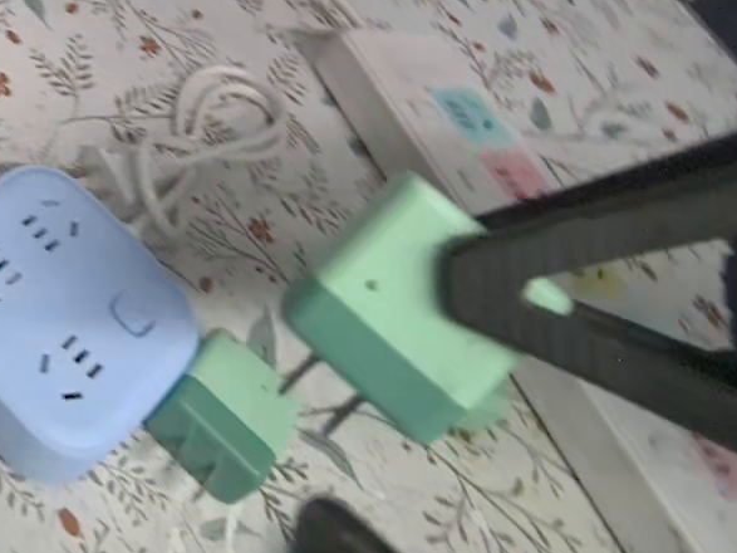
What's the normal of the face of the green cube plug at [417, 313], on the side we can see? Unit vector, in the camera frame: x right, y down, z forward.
x=0.11, y=0.14, z=-0.98
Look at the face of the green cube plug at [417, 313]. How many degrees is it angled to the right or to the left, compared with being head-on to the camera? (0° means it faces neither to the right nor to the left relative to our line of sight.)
to the right by 9°
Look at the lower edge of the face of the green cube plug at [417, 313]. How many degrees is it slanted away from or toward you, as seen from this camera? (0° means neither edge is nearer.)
away from me by 10°
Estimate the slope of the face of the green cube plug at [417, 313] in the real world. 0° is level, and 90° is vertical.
53°
